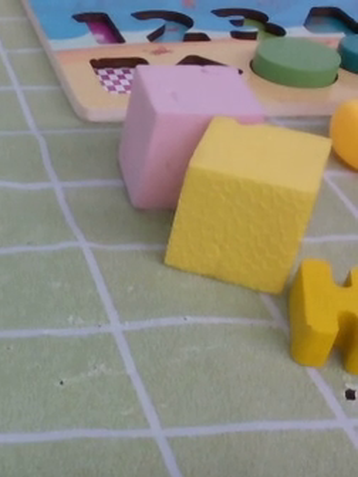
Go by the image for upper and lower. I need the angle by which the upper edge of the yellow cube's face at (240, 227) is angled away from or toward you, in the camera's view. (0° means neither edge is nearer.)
29 degrees toward

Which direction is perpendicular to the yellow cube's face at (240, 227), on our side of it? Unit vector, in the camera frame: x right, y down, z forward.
[-0.22, 0.49, -0.84]

